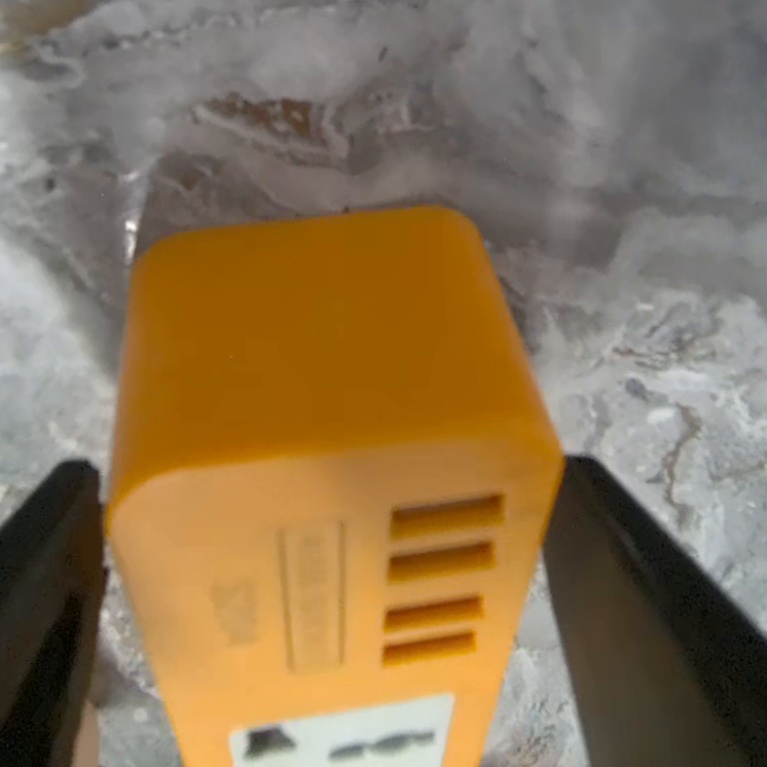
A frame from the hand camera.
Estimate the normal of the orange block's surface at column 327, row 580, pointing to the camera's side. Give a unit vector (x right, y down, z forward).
x=0.19, y=0.79, z=-0.58
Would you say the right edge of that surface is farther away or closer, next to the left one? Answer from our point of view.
Farther away.
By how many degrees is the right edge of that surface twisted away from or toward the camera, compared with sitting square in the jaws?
8° away.
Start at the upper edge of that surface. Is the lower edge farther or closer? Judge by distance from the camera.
Farther.
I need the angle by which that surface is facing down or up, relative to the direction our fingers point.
6° down.
